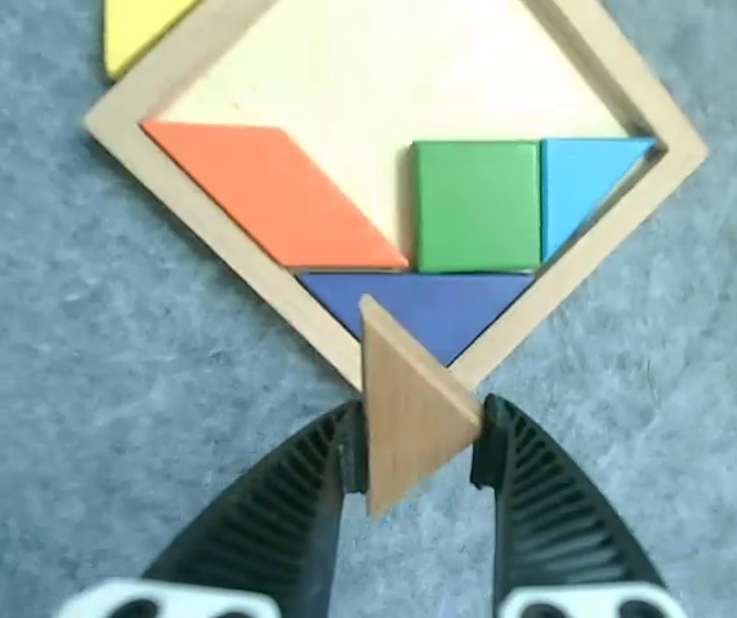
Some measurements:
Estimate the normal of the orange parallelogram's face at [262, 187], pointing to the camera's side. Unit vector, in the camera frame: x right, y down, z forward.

x=0.13, y=0.16, z=-0.98

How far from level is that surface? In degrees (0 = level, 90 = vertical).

4 degrees.

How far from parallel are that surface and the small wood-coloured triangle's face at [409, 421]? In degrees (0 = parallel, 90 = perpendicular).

5 degrees.

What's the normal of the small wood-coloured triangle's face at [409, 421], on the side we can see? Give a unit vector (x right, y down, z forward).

x=0.04, y=0.17, z=-0.98

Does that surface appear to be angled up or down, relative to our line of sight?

Down.

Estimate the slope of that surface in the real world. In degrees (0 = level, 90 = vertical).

4 degrees.

